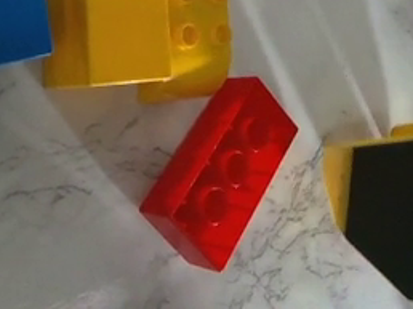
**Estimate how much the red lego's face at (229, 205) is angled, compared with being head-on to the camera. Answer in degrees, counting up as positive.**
0

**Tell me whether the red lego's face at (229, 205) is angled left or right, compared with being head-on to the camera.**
right

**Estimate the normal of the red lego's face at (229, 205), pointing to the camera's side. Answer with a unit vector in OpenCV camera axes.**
x=0.53, y=-0.06, z=-0.85

